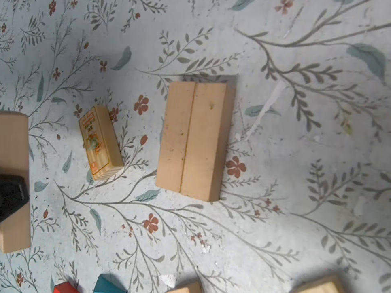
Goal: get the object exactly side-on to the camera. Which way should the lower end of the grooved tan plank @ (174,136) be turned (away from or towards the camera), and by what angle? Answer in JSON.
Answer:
{"turn": "away", "degrees": 3}
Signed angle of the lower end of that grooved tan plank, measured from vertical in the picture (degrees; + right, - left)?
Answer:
-7
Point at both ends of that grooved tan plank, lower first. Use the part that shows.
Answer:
(168,191) and (181,79)
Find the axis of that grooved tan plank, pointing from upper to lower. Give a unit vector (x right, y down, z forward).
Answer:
[-0.13, 0.99, -0.03]
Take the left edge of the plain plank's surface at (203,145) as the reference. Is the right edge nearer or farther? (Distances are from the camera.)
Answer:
nearer
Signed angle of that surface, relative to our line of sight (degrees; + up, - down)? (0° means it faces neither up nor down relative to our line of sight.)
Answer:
7
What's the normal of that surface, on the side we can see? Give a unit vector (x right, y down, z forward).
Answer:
[-0.55, -0.09, -0.83]
